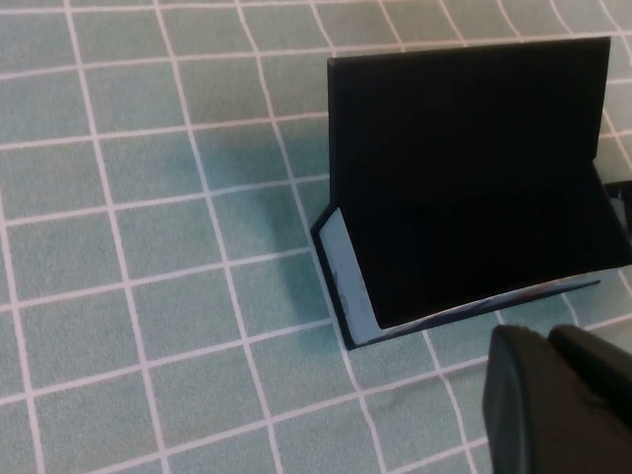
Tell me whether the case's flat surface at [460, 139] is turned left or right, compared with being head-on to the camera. Right
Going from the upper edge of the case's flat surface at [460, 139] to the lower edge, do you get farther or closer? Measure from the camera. Farther
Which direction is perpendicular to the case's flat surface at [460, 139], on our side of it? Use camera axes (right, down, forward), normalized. x=0.37, y=0.42, z=-0.83
